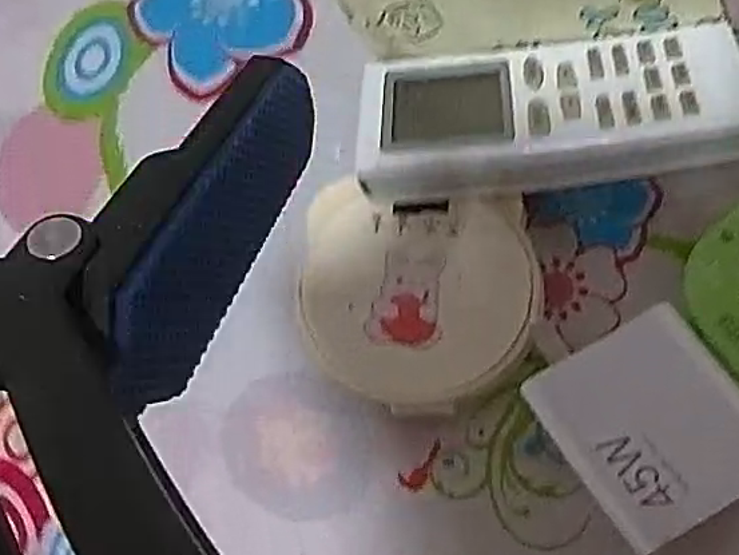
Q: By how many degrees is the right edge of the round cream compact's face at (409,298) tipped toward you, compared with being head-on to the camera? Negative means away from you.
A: 16
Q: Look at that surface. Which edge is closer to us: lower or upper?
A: lower
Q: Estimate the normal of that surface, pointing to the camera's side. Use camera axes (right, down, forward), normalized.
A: x=-0.31, y=-0.33, z=-0.89
